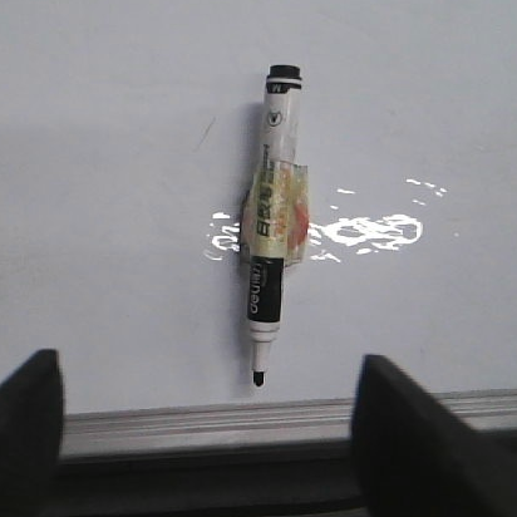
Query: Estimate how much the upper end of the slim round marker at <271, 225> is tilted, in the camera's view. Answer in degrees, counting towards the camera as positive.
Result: 6
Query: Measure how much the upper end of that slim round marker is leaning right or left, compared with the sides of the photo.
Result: Right by 5°.
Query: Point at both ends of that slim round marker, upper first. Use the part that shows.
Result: <284, 65> and <258, 385>
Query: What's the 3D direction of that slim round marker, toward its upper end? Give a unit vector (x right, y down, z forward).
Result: [0.08, -0.99, -0.15]
